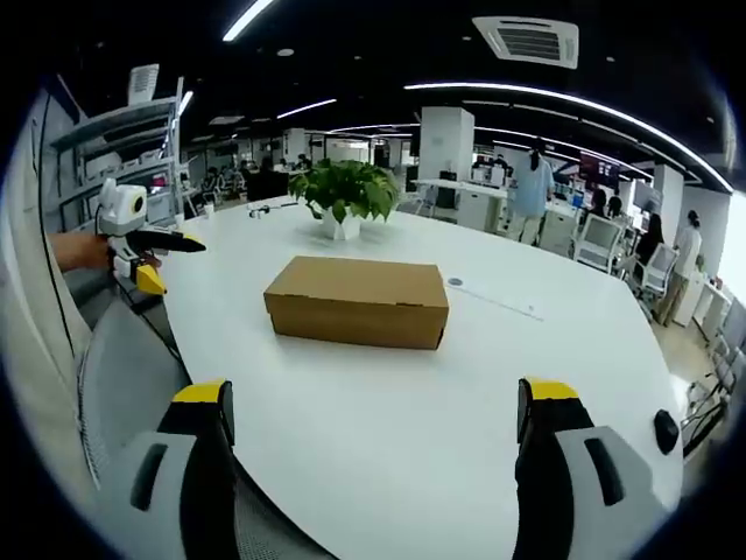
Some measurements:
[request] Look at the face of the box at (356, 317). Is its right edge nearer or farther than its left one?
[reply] nearer
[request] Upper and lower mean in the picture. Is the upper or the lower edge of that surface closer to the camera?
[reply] the upper edge
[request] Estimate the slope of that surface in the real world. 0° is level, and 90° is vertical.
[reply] 88°
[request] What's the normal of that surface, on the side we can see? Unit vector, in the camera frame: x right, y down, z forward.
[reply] [-0.10, 0.50, -0.86]
